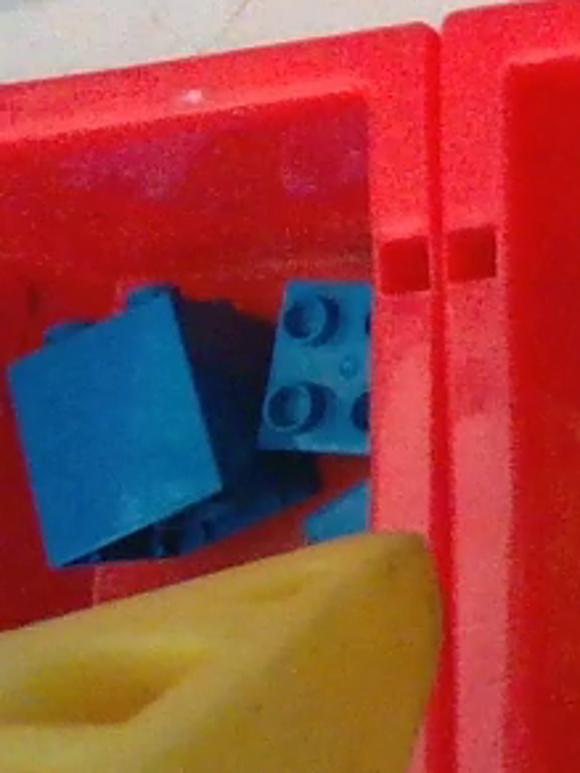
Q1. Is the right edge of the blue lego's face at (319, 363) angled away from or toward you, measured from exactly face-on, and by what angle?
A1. 30° toward me

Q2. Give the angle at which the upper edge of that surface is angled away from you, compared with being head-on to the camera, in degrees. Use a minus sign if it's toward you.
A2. 8

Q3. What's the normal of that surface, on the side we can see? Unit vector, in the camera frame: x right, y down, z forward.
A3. (-0.52, -0.10, -0.85)

